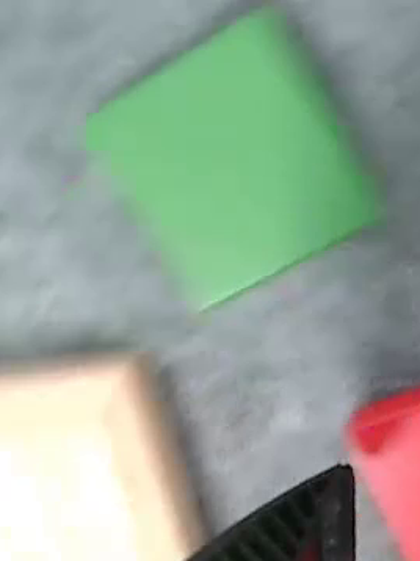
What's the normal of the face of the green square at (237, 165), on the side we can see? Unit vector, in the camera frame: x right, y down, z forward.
[-0.27, 0.23, -0.93]

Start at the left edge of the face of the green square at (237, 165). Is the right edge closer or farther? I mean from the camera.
Closer.

